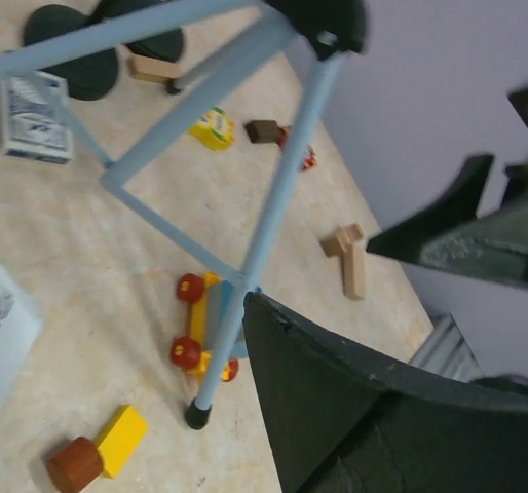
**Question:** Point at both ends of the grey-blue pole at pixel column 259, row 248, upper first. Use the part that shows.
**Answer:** column 331, row 53 and column 192, row 427

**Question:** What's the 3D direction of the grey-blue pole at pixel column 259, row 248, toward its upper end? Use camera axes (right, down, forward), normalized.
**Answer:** x=0.30, y=-0.84, z=-0.46

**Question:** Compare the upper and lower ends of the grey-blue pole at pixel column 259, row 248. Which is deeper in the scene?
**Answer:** Lower.

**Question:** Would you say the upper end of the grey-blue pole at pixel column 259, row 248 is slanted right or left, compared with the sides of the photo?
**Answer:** Right.

